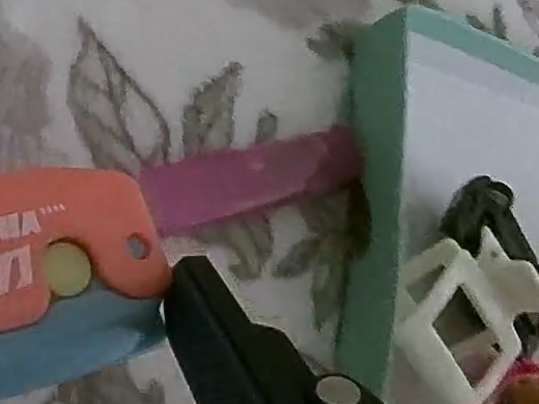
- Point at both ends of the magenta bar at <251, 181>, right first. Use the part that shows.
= <359, 151> and <142, 208>
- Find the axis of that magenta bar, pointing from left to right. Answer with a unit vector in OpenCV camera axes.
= x=0.79, y=-0.21, z=0.58
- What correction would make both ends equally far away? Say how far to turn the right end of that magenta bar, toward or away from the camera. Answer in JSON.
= {"turn": "toward", "degrees": 36}
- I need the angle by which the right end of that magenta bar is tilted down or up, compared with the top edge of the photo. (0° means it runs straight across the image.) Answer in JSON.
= {"direction": "up", "degrees": 15}
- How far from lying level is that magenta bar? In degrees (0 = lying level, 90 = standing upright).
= 0 deg
